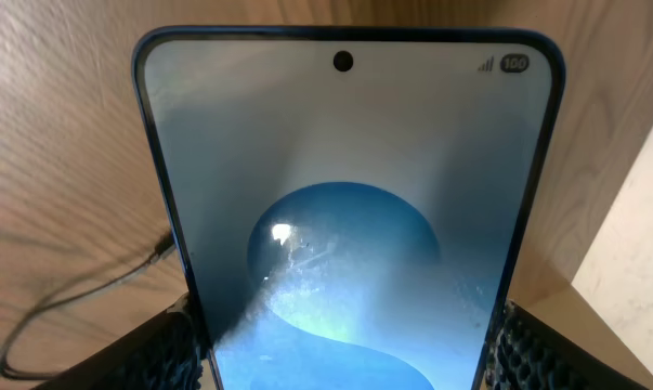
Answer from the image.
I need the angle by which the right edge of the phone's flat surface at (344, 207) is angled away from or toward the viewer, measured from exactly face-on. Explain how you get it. Normal (right, down, forward): [-0.09, 0.41, -0.91]
Result: Toward by 3°
